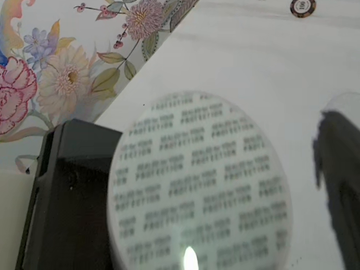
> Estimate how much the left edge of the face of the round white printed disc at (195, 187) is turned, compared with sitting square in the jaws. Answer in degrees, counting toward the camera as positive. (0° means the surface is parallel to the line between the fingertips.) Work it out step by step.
Normal (right, down, forward): x=0.09, y=-0.26, z=-0.96
Line between the fingertips: x=1.00, y=-0.01, z=0.07
Result: 2
